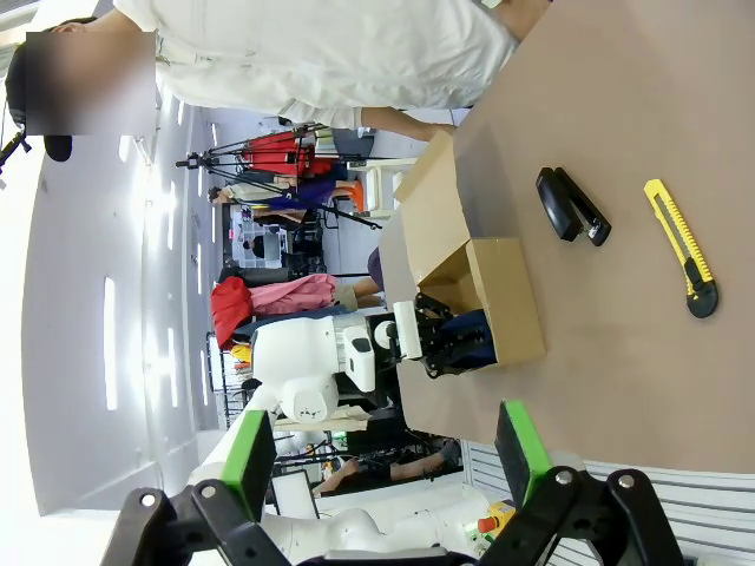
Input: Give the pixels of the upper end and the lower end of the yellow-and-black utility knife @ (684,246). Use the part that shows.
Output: (650,180) and (713,313)
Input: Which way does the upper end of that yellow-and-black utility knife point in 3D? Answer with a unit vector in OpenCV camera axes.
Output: (-0.17, -0.88, 0.43)
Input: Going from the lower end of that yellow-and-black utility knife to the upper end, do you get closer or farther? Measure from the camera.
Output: Farther
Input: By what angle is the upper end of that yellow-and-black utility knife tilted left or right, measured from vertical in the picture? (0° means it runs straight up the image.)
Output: 25 degrees left
